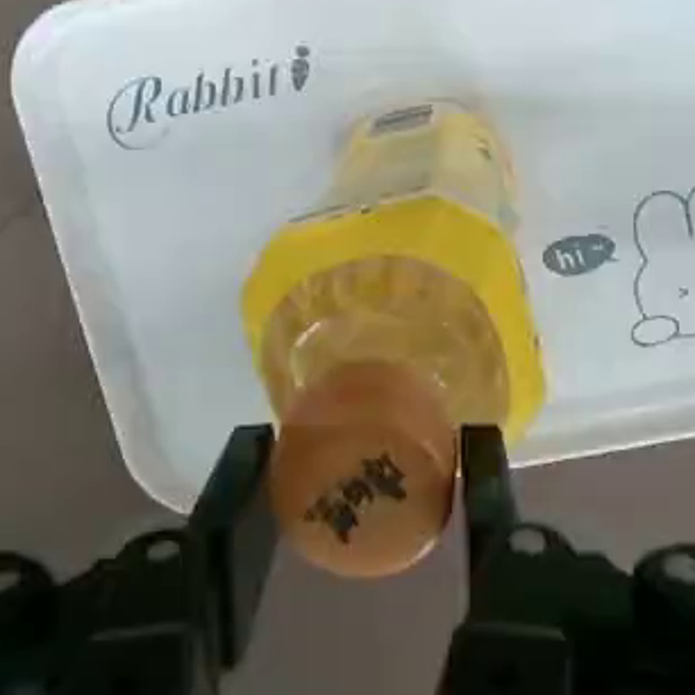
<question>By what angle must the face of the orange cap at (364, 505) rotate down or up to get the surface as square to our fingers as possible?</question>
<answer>turn it 2° up</answer>
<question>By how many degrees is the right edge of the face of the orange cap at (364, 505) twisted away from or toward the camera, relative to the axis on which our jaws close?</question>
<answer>1° toward</answer>
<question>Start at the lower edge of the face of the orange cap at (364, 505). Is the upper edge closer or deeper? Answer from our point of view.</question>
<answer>closer</answer>
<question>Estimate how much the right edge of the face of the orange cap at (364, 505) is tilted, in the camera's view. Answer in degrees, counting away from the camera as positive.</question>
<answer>-5</answer>
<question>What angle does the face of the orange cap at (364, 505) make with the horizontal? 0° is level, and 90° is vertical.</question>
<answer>3°</answer>
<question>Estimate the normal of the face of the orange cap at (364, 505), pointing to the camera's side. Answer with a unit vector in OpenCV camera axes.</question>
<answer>x=-0.10, y=0.36, z=-0.93</answer>
